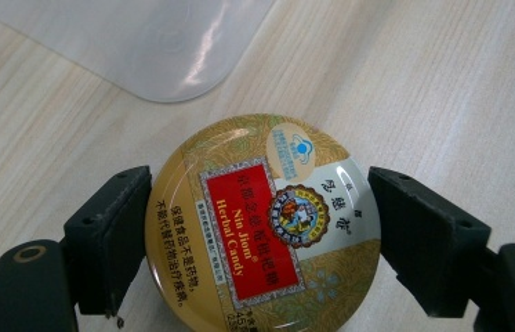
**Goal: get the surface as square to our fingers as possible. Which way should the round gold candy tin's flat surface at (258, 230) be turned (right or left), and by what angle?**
0 deg

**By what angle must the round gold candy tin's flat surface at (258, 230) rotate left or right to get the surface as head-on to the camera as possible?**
Turn it left by 5 deg

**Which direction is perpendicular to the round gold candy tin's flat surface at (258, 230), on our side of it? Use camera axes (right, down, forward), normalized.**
(0.08, -0.13, -0.99)

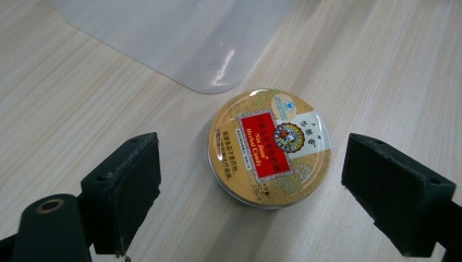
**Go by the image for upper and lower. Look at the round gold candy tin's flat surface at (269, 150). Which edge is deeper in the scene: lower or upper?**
The upper edge

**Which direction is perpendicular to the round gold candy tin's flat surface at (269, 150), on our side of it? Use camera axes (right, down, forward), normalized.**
(0.02, -0.37, -0.93)

